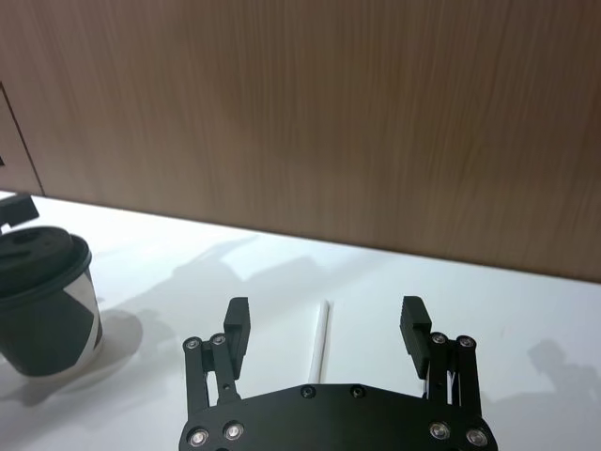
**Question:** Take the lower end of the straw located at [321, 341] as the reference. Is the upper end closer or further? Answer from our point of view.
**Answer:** further

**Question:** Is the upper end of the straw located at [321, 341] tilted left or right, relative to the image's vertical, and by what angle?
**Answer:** 8 degrees right

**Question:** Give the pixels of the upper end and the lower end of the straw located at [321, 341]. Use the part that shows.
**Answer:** [327, 300] and [315, 384]

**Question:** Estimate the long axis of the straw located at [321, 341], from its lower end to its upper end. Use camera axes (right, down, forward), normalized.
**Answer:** (0.15, -0.50, 0.85)

